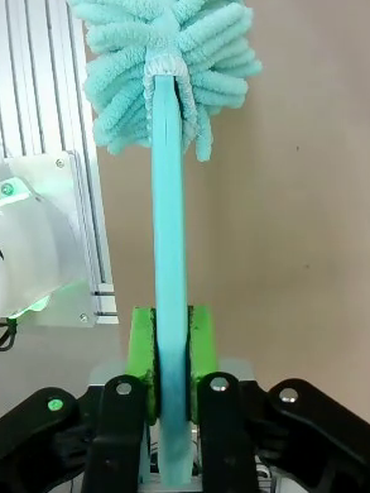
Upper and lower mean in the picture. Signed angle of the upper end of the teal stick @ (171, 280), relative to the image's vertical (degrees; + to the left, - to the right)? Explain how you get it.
Ends: upper (163, 76); lower (175, 484)
Result: 2
